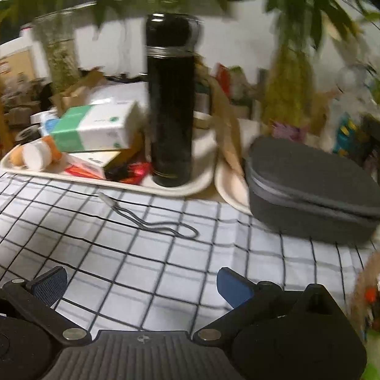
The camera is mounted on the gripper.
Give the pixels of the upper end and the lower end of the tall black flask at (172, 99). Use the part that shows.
(171, 13) and (171, 186)

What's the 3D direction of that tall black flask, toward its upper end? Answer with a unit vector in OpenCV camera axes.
x=0.08, y=-0.74, z=-0.66

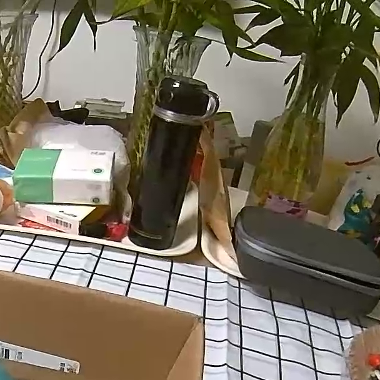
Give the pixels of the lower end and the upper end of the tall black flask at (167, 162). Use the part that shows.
(149, 248) and (185, 77)

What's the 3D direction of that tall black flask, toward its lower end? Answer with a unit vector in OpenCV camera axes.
x=-0.23, y=0.90, z=0.38

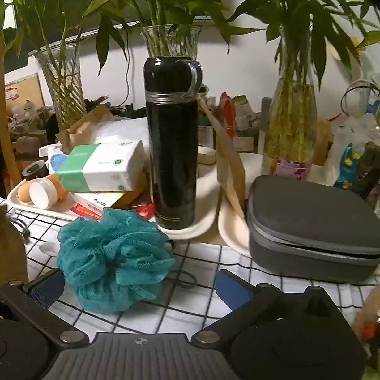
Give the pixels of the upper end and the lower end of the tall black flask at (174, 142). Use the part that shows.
(170, 56) and (174, 229)

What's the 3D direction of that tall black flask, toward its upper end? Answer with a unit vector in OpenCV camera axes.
x=0.04, y=-0.81, z=-0.58

